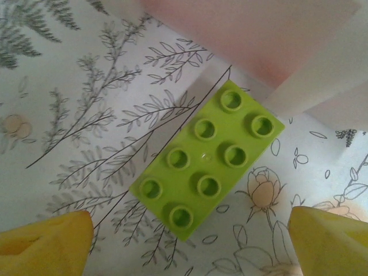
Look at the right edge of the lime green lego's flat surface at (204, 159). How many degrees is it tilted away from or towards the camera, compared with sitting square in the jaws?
2° towards
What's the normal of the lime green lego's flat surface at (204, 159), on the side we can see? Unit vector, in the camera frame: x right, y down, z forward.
[-0.05, -0.12, -0.99]
